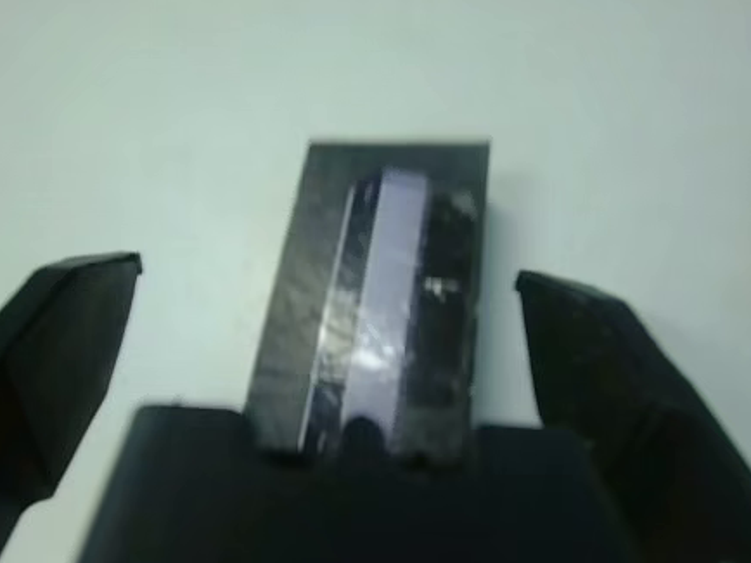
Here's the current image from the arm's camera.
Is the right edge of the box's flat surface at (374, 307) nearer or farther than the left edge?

Nearer.

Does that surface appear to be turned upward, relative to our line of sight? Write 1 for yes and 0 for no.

1

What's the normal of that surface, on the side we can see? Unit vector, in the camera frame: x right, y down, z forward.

[-0.14, -0.50, -0.85]

